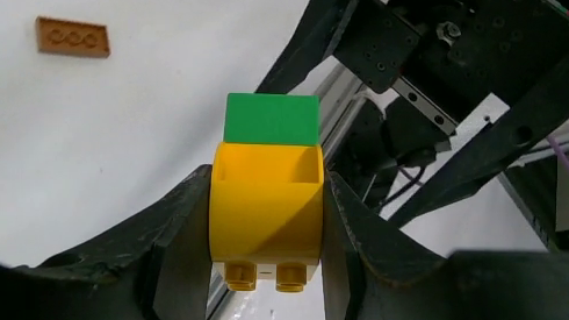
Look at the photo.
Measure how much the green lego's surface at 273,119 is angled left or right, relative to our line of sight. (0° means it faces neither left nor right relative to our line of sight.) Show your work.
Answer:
Normal (right, down, forward): (0.03, -0.43, -0.90)
Result: Right by 1 degree.
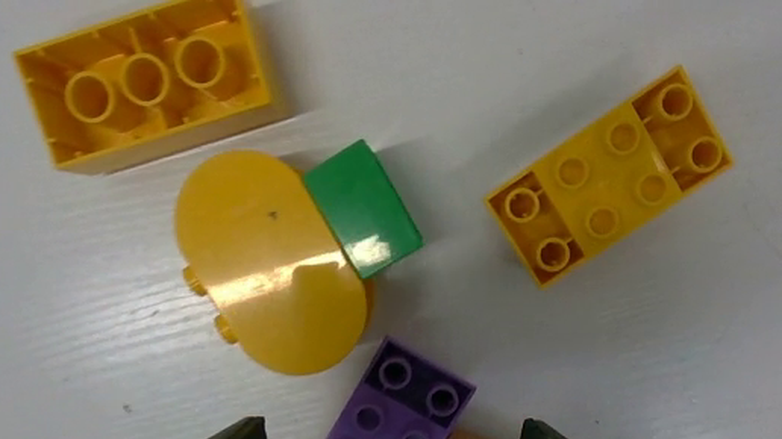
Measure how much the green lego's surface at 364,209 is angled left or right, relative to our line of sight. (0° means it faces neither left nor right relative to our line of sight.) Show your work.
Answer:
Normal (right, down, forward): (-0.09, 0.00, -1.00)
Result: Left by 8 degrees.
